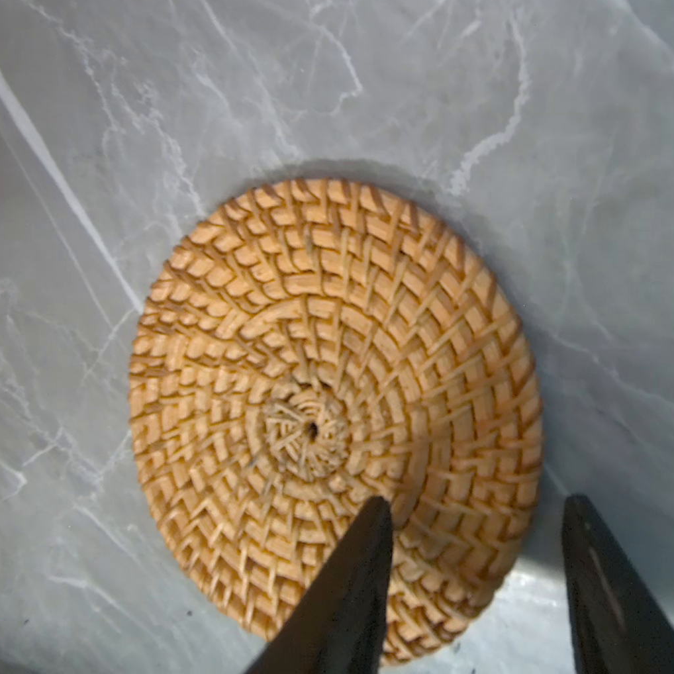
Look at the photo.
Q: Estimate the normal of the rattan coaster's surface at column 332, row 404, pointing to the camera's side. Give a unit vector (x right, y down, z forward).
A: [-0.48, 0.16, -0.86]
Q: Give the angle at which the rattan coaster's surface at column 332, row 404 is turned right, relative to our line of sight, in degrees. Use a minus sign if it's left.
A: -30
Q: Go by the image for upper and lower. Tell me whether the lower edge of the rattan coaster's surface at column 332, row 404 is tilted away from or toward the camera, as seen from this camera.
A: Away from the camera.
